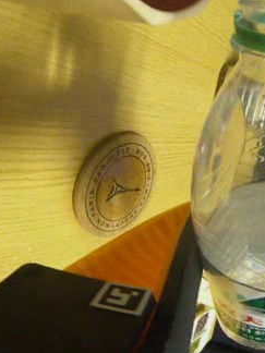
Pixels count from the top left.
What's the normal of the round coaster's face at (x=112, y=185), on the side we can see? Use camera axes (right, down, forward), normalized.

(0.77, 0.32, -0.55)

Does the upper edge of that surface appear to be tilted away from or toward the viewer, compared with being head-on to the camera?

Toward the viewer

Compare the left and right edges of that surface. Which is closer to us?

The left edge

